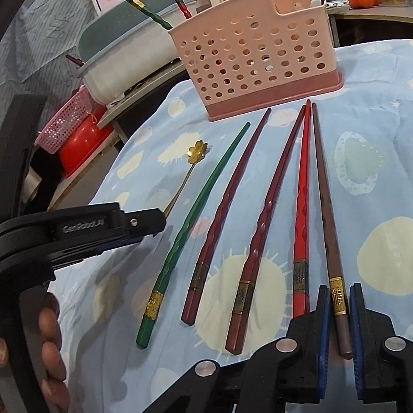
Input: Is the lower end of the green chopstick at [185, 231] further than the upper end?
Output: no
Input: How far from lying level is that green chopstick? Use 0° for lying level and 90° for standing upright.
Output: 3°
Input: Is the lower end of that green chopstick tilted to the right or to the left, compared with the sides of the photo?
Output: left
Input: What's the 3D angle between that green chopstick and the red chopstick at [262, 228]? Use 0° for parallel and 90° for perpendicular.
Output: 2°
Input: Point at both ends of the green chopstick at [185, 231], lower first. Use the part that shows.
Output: [140, 347] and [249, 122]
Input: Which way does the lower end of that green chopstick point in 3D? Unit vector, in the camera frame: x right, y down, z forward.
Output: [-0.40, 0.74, -0.54]
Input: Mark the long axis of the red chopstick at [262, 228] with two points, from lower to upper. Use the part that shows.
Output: [232, 354] and [304, 106]
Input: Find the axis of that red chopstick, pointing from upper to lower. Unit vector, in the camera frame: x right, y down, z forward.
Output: [-0.36, 0.75, -0.55]
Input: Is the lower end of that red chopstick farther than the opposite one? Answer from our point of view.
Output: no
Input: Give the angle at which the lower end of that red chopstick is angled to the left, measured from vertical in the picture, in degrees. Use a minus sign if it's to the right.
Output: 16
